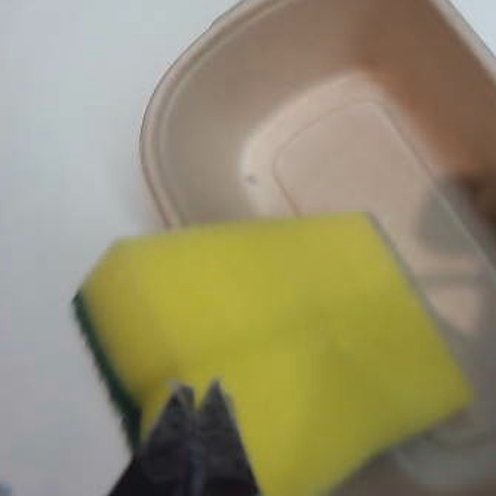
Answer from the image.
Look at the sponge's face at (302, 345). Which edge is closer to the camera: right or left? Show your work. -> Normal (right, down, forward): [0.58, -0.47, -0.67]
Result: the left edge
